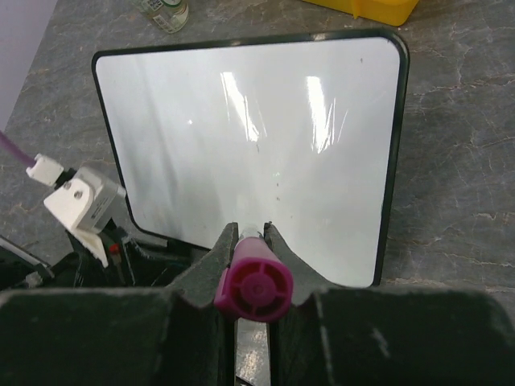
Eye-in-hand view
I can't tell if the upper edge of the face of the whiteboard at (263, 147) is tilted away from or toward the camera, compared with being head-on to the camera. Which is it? Toward
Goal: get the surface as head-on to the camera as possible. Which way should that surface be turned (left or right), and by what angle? Turn it right by 27 degrees
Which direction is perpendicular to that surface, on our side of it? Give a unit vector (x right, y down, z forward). x=-0.46, y=0.37, z=-0.81
